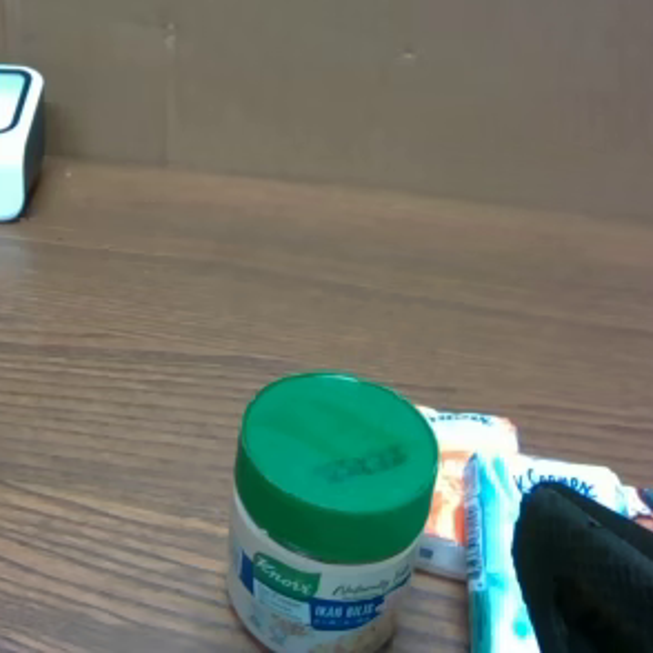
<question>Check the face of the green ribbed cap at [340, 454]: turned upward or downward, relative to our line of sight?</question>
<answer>upward</answer>
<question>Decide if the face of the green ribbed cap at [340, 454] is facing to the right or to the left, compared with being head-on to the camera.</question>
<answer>to the right</answer>
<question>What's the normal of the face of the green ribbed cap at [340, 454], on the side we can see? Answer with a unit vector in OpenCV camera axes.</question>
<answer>[0.12, -0.76, -0.63]</answer>
